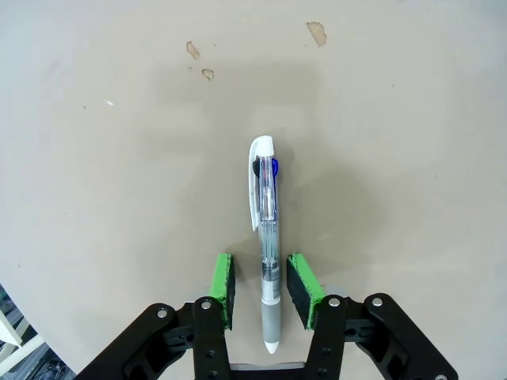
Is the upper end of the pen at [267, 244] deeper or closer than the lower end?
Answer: Closer
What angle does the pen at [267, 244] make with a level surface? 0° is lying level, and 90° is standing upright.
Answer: 3°
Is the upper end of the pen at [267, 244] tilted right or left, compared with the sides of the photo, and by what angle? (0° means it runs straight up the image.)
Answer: 5° left
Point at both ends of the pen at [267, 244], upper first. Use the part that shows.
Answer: [257, 136] and [275, 353]
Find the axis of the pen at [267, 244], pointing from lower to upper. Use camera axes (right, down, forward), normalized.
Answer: (-0.09, -0.96, -0.27)
